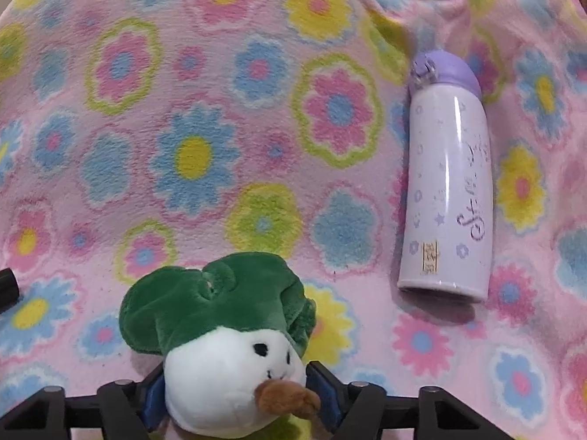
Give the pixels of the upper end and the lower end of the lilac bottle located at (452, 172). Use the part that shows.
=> (443, 50) and (441, 296)
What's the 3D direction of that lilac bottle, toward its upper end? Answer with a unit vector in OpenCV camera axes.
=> [0.20, -0.94, 0.27]
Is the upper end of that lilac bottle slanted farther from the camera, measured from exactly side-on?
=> yes
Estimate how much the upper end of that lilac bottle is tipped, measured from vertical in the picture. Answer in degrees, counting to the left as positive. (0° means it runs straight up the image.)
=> -1
